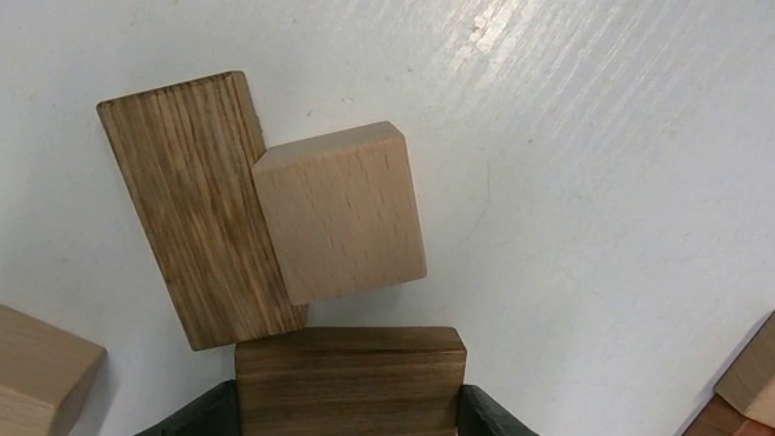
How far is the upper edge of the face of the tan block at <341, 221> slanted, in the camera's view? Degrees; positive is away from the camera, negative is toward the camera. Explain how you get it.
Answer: Normal (right, down, forward): [0.10, 0.24, -0.97]
Result: -14
